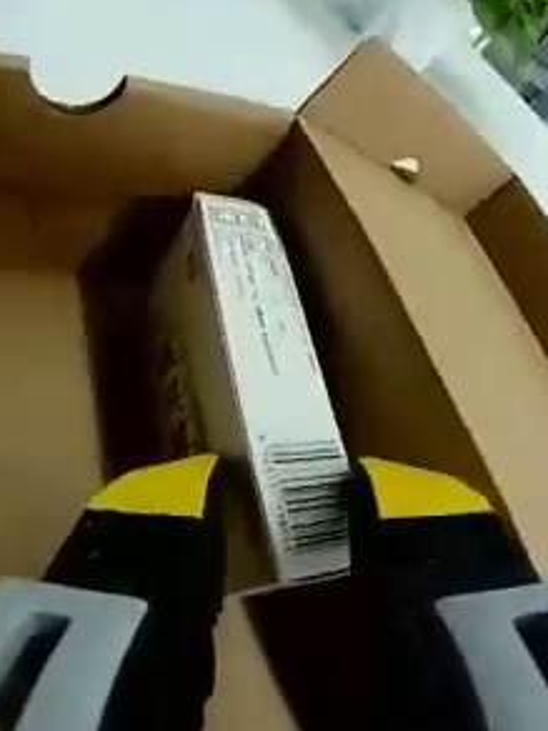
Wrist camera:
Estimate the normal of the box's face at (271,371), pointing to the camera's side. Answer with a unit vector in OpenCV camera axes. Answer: (0.41, -0.46, -0.79)
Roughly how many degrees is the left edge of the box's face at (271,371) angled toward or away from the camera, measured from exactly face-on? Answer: toward by 27°
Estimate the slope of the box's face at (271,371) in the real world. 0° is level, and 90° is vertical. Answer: 6°
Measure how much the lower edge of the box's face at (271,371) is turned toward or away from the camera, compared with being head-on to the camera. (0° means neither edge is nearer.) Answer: toward by 29°
